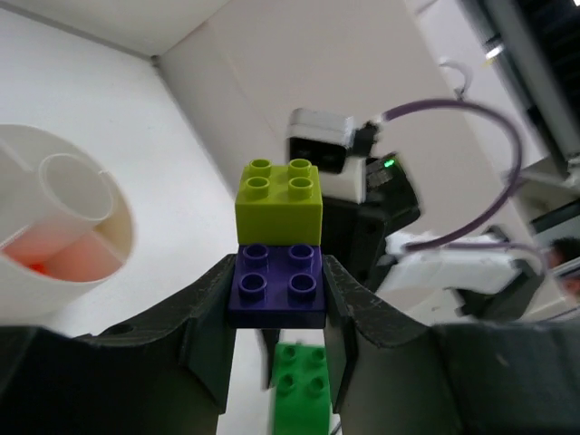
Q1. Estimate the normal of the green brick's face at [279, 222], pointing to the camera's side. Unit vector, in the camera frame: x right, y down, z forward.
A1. (-0.02, 0.55, -0.83)

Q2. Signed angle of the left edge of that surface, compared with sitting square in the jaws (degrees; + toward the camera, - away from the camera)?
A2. -1

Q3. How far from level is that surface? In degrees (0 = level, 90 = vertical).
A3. 88°

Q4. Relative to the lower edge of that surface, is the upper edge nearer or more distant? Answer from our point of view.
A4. Nearer

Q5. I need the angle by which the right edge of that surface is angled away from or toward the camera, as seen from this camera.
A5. Toward the camera by 3°

